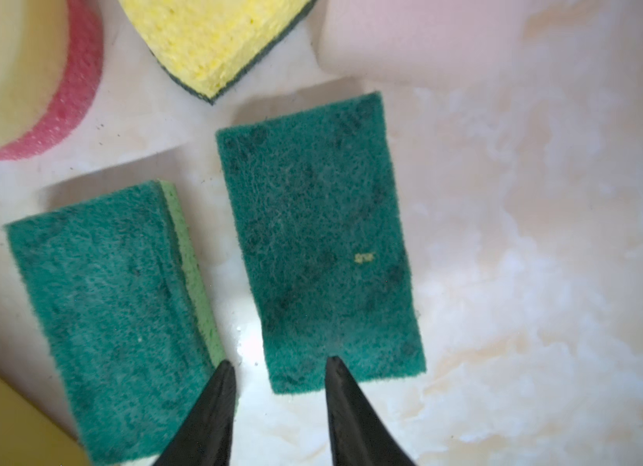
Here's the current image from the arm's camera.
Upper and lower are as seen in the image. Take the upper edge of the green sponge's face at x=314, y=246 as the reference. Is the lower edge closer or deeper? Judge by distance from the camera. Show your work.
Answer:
Normal (right, down, forward): [0.11, 0.13, -0.98]
Result: deeper
